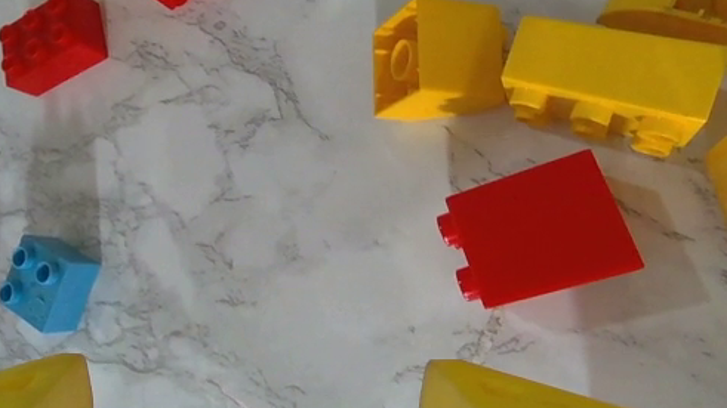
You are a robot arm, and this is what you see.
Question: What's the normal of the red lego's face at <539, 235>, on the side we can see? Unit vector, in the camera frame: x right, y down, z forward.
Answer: x=-0.30, y=-0.12, z=-0.95

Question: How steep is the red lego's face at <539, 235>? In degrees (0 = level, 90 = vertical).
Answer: 0°.

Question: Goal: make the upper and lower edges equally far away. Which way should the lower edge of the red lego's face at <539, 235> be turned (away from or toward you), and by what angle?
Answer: Turn it away from me by 4°.

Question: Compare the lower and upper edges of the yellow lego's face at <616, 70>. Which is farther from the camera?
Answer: Upper.

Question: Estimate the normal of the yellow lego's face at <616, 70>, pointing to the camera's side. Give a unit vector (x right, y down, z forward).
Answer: x=-0.30, y=-0.10, z=-0.95

